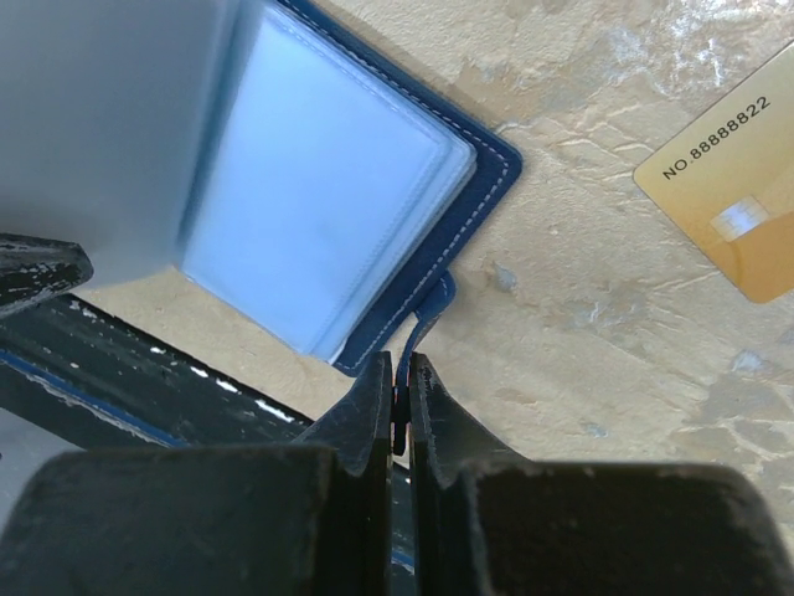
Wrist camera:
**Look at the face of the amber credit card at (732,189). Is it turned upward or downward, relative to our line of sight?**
Downward.

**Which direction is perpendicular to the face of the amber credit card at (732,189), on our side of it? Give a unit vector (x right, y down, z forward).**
x=-0.26, y=0.54, z=-0.80

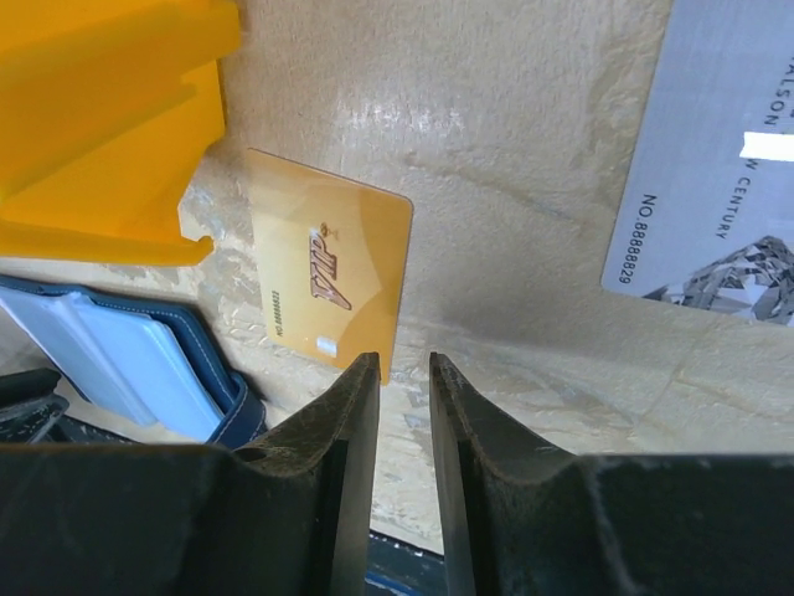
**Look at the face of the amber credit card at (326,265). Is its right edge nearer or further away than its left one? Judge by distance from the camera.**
Nearer.

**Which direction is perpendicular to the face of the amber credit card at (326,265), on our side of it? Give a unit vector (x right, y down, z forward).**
x=-0.39, y=0.61, z=-0.69

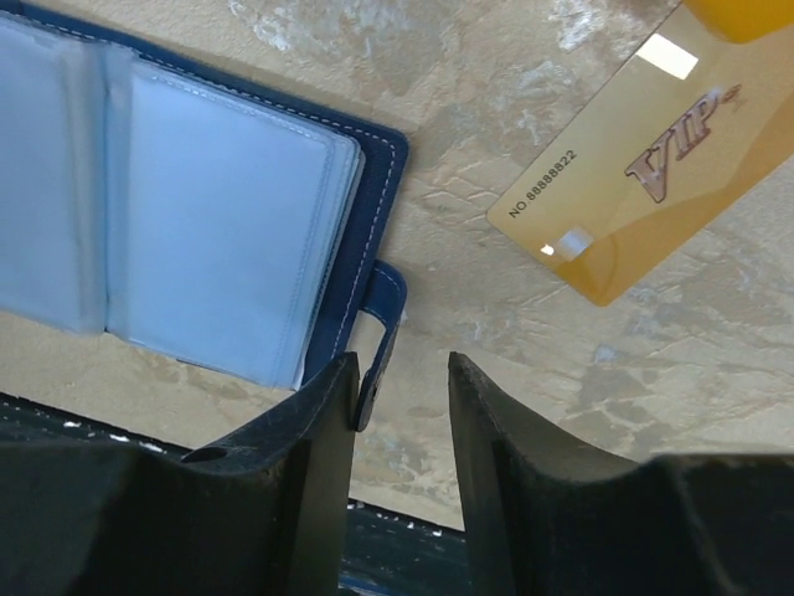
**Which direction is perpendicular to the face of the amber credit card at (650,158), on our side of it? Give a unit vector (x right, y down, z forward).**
x=-0.06, y=0.54, z=-0.84

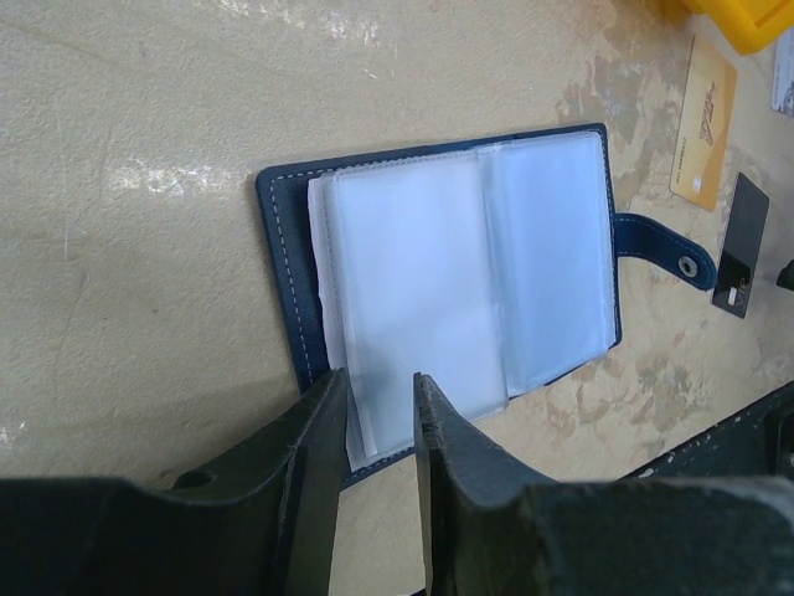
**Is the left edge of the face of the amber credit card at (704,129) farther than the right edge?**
No.

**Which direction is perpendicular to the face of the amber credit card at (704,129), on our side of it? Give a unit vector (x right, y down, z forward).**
x=0.55, y=0.10, z=-0.83

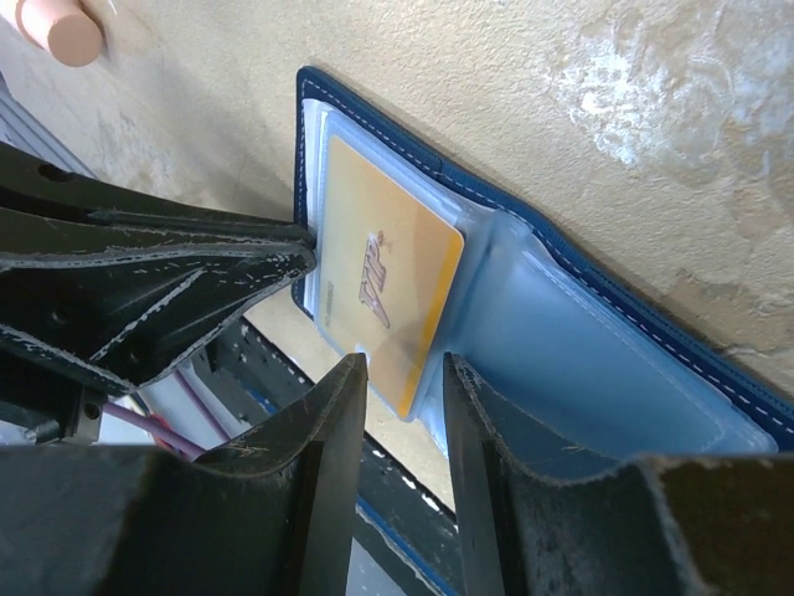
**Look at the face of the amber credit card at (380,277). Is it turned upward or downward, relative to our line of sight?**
Downward.

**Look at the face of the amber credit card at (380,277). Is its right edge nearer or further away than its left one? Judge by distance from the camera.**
Nearer.

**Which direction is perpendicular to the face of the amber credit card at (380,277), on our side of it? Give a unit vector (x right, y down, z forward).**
x=-0.74, y=0.40, z=-0.54

